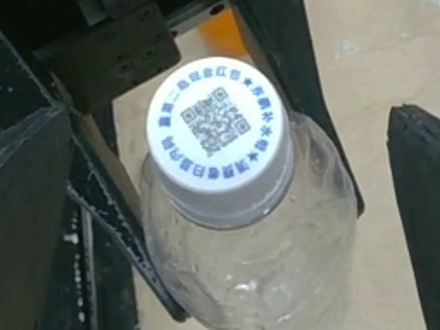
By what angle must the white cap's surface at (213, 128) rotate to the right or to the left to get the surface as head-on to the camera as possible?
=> turn it to the right by 5 degrees
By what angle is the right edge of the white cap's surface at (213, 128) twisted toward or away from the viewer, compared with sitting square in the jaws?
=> toward the viewer by 4 degrees
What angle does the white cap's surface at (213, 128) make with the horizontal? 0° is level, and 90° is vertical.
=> 21 degrees
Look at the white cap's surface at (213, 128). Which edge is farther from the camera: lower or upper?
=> the upper edge
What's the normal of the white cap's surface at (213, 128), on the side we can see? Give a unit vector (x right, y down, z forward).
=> [-0.08, -0.18, -0.98]
